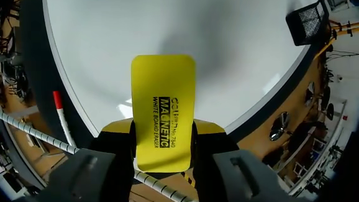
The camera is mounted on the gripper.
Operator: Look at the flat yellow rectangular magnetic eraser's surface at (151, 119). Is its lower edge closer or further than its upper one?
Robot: Further
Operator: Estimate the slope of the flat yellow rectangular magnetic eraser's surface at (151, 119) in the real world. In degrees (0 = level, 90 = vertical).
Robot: 6 deg
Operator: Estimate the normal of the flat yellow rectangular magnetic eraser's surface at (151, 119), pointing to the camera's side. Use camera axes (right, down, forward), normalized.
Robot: x=0.14, y=0.20, z=-0.97
